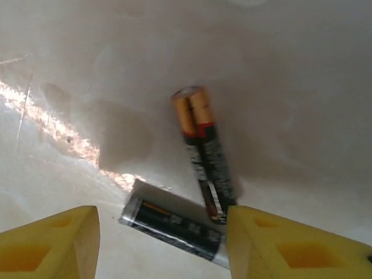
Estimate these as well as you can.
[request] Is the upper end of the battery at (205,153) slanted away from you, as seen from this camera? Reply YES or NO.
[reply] NO
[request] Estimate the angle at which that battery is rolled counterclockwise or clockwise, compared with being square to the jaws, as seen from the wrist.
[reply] Counterclockwise by 18°.
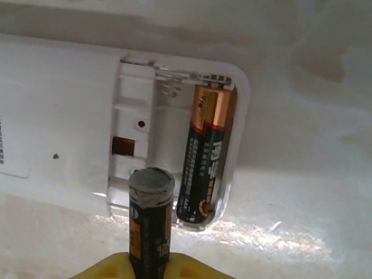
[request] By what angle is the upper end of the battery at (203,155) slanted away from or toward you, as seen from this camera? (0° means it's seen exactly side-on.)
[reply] Toward me by 21°.
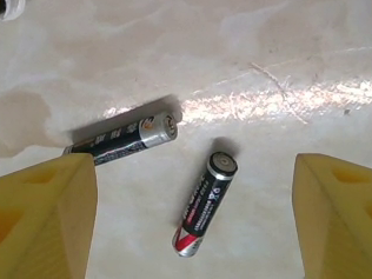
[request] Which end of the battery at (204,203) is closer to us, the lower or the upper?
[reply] The upper end.
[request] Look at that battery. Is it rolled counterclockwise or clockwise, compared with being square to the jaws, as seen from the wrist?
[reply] Clockwise.
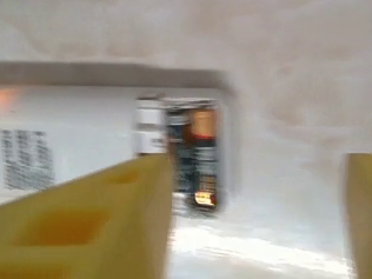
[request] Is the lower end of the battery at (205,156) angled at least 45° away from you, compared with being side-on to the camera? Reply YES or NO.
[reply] NO
